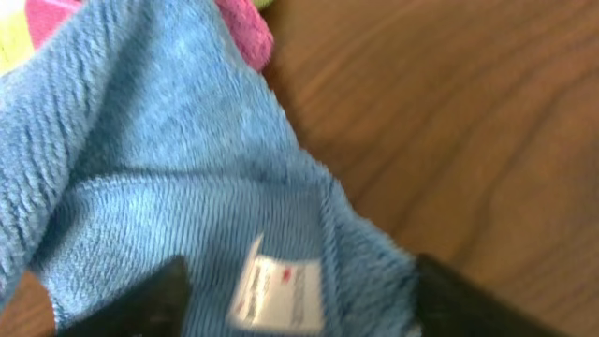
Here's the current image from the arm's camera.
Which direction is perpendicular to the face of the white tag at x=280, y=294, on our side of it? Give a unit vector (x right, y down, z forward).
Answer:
[-0.08, -0.54, -0.84]
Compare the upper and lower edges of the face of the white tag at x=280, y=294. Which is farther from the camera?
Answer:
the upper edge
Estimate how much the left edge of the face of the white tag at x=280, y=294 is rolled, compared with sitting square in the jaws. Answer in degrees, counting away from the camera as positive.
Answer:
5
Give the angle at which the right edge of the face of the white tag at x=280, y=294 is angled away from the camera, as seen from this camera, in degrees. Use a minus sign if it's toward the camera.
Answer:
-8
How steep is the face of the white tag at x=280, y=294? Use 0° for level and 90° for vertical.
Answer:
16°
